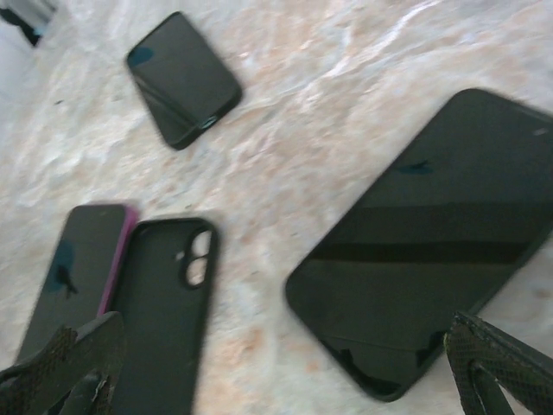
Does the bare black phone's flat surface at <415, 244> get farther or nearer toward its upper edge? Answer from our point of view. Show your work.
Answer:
Normal (right, down, forward): x=-0.39, y=-0.36, z=-0.85
Result: Farther.
